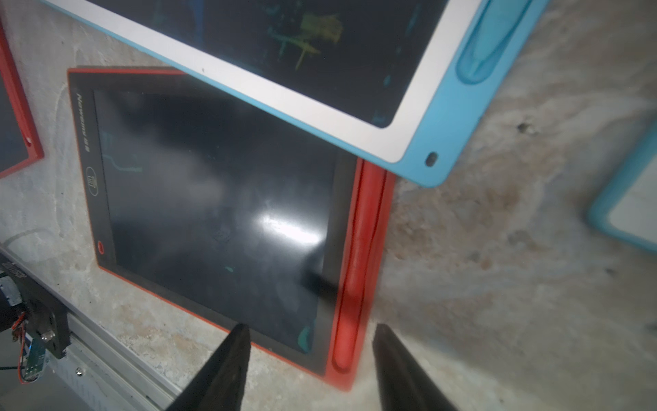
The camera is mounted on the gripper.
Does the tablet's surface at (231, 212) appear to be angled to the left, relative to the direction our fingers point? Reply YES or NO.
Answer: YES
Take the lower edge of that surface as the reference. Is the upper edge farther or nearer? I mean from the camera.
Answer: Nearer.
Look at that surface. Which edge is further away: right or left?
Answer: The left edge.
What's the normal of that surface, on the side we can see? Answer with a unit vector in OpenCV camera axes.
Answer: [-0.31, 0.25, -0.91]
